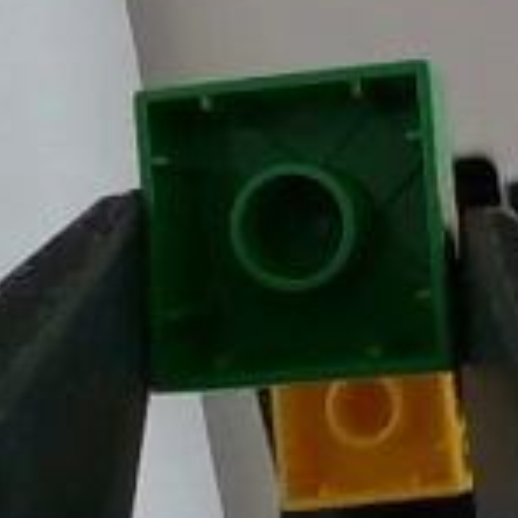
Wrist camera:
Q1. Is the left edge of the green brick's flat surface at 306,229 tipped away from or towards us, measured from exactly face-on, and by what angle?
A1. Away from us by 9 degrees.

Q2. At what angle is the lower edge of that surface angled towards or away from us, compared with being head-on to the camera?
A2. Towards us by 8 degrees.

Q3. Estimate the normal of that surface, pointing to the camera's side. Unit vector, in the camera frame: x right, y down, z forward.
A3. (-0.19, -0.12, -0.98)

